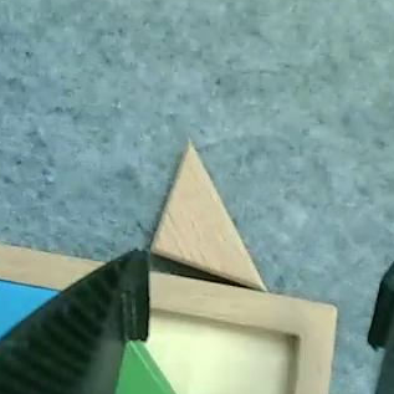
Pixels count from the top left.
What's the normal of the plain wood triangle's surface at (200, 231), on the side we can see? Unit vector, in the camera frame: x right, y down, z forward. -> (0.10, -0.23, -0.97)
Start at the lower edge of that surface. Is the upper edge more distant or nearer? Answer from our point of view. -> more distant
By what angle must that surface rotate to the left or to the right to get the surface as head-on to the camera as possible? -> turn it 6 degrees to the left
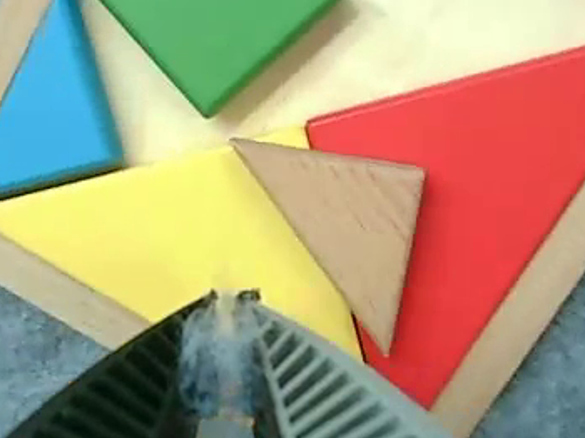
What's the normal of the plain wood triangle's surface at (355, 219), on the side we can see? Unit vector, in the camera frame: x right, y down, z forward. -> (-0.12, 0.15, -0.98)
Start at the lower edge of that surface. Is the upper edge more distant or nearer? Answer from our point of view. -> nearer
